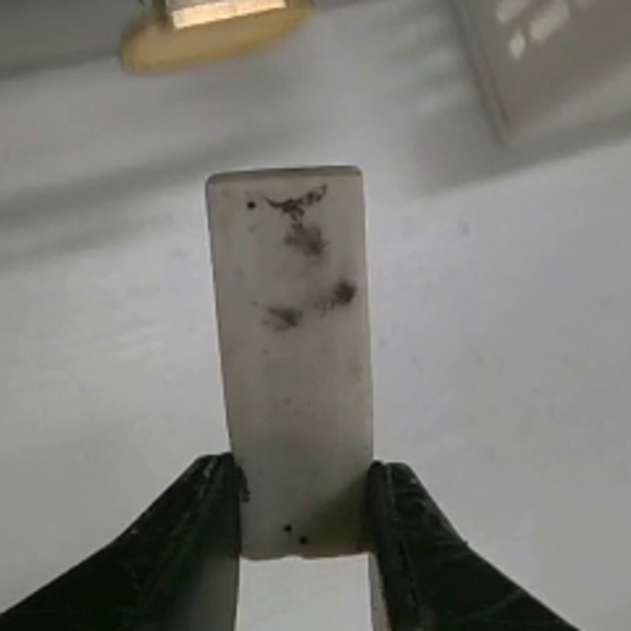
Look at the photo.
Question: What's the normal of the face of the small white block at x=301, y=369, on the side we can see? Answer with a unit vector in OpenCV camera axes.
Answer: [0.01, 0.23, -0.97]

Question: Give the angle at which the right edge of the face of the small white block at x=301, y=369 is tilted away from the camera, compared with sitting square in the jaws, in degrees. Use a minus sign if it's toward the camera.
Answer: 2

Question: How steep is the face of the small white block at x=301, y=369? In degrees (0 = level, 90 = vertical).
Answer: 25 degrees

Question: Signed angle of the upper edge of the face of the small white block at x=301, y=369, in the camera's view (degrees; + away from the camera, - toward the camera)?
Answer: -17

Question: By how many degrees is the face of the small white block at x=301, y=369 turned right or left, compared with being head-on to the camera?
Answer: 0 degrees

